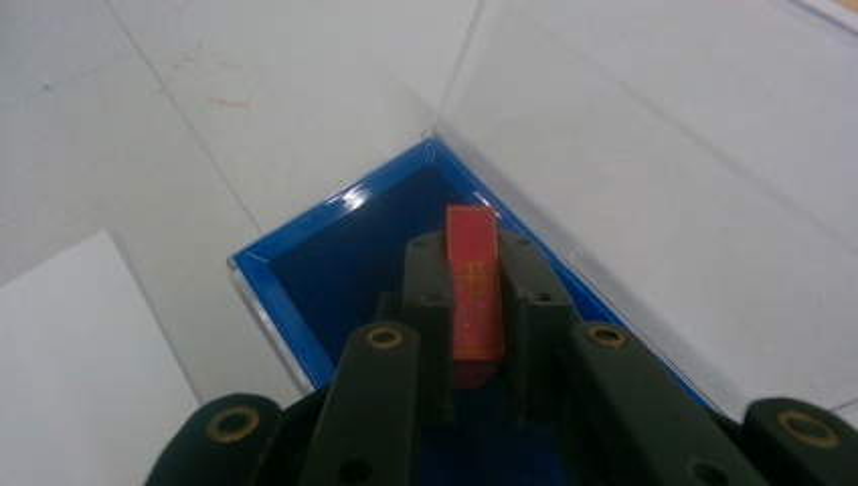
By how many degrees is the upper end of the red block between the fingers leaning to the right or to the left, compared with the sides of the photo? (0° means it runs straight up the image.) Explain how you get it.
Ends: upper <471, 206>; lower <481, 388>
Result: Left by 3°

